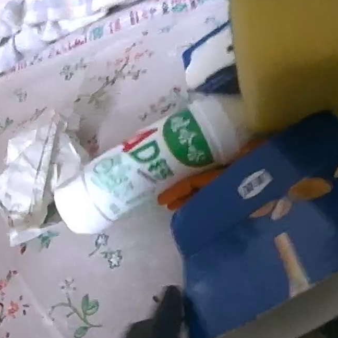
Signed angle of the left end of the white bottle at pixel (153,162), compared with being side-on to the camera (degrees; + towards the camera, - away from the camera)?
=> -6
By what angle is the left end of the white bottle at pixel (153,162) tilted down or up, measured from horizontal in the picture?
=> 30 degrees down.
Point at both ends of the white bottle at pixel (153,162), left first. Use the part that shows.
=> (62,218) and (248,112)
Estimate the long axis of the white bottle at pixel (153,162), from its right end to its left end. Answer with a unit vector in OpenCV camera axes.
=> x=-0.88, y=0.48, z=0.06
